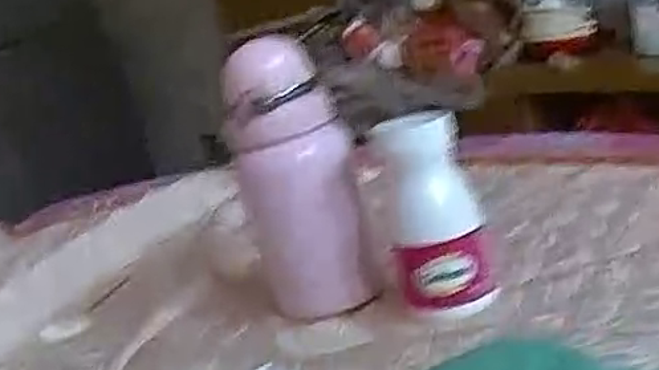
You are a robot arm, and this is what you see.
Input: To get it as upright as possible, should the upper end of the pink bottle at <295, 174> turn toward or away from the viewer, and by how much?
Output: Turn it toward the viewer by 5 deg.
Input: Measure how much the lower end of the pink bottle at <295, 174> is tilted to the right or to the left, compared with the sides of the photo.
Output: Right by 14 deg.
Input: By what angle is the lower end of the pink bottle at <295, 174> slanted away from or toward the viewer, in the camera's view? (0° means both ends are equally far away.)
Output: Away by 7 deg.
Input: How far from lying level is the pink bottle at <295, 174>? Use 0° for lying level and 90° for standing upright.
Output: 84 deg.
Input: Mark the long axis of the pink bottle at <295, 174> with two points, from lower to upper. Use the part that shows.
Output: <330, 315> and <260, 36>
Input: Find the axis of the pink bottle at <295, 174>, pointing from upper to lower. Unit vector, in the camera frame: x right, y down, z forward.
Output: (0.23, 0.96, 0.14)
